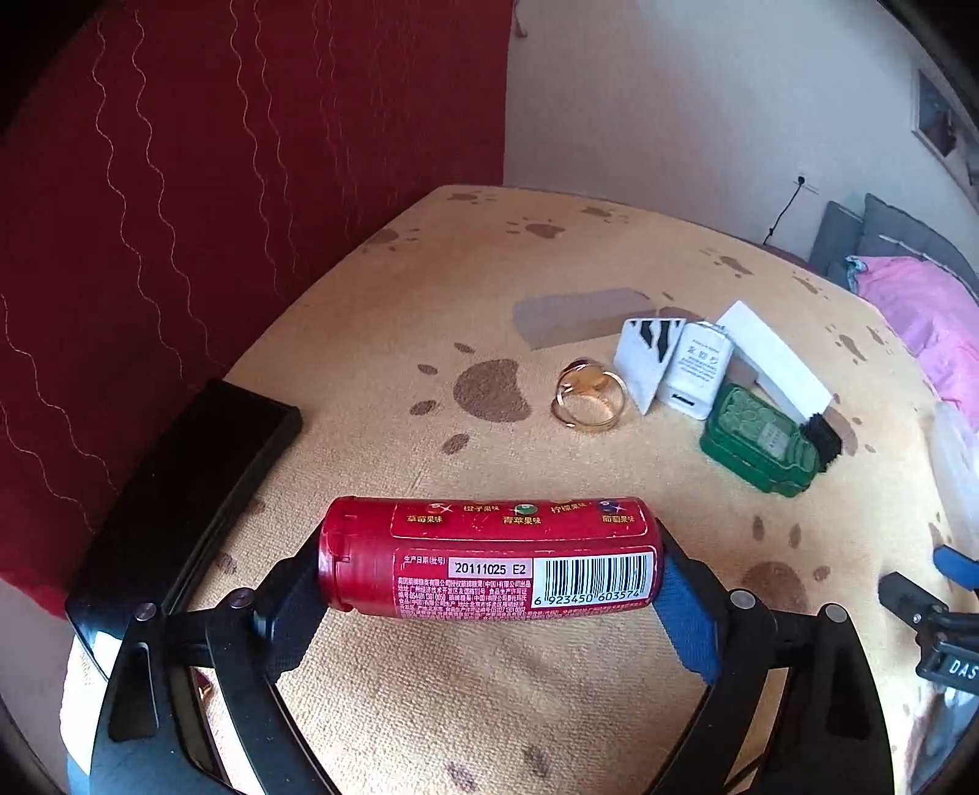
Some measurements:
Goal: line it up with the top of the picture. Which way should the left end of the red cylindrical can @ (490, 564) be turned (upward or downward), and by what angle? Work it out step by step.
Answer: Ends: left (318, 556); right (662, 551)
Result: turn it 1° upward
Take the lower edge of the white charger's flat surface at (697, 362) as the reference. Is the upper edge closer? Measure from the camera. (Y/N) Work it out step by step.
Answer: Normal (right, down, forward): [-0.25, -0.44, -0.86]
Result: N
